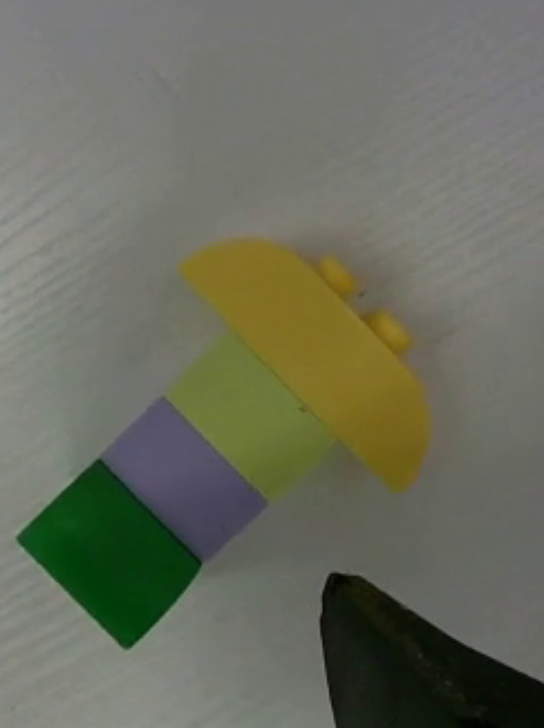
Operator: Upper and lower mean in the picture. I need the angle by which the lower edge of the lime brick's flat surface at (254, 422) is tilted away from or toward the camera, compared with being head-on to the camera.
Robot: 8° away
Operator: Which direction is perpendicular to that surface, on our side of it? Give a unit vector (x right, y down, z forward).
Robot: (-0.01, 0.07, -1.00)
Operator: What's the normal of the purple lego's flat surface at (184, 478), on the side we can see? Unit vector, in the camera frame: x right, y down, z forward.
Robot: (0.03, 0.03, -1.00)
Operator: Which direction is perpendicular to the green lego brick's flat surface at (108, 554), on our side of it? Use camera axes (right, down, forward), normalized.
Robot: (0.44, -0.30, -0.85)
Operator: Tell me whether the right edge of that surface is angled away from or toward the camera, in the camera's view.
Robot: Away
